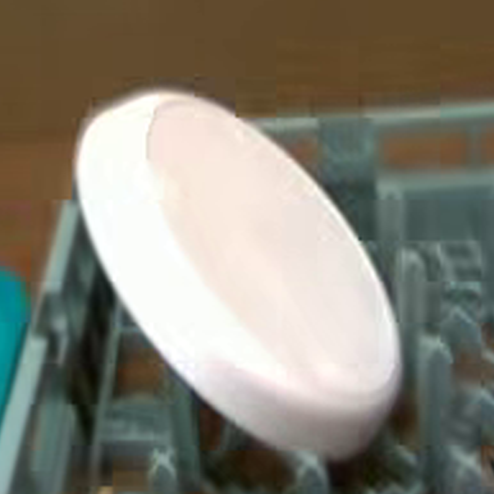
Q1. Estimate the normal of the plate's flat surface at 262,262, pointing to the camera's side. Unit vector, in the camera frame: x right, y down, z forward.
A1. [0.69, -0.55, -0.47]

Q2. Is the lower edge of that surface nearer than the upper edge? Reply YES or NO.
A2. YES

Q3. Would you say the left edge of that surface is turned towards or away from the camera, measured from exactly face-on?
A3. towards

